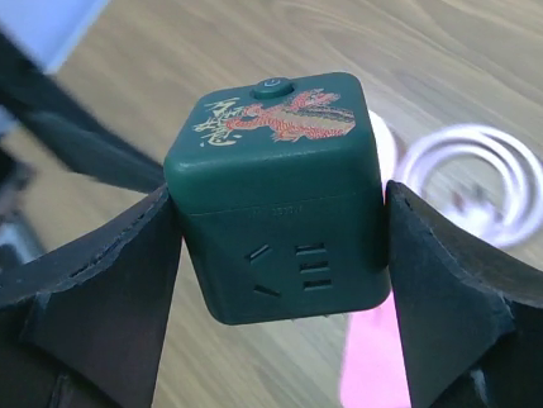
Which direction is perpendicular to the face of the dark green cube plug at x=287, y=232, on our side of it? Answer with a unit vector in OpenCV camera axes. [-0.06, 0.54, -0.84]
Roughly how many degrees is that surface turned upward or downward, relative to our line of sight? 36° down
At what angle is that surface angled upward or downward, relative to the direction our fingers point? 25° up
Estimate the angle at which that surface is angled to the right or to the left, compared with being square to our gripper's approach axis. 0°
